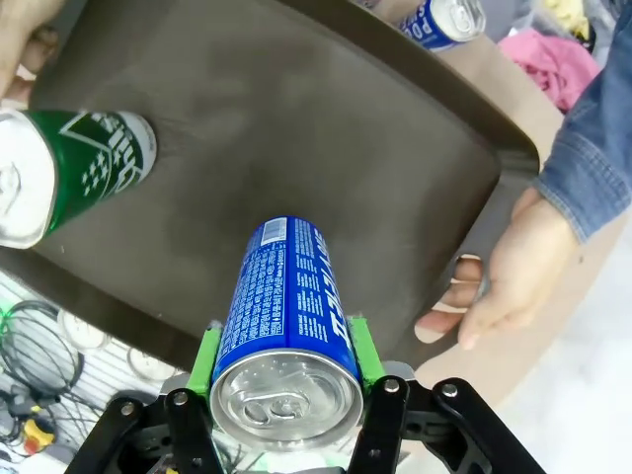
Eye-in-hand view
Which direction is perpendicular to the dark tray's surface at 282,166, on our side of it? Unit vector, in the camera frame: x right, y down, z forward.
x=0.14, y=0.31, z=-0.94
